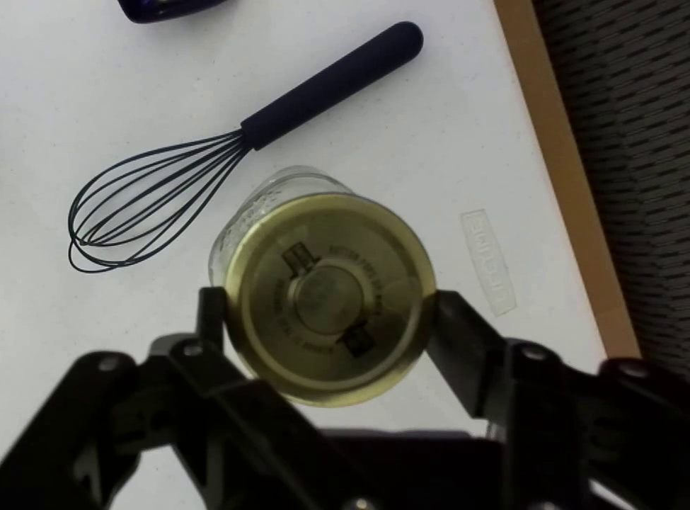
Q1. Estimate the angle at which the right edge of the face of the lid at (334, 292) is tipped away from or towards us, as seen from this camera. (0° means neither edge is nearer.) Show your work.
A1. Normal (right, down, forward): x=0.19, y=0.04, z=-0.98
Result: away from us by 10°

